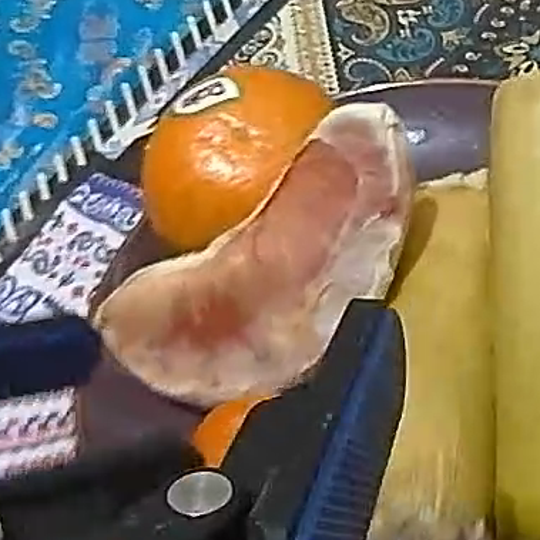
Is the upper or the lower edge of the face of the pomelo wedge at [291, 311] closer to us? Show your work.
Normal (right, down, forward): [-0.40, 0.25, -0.88]
Result: Upper
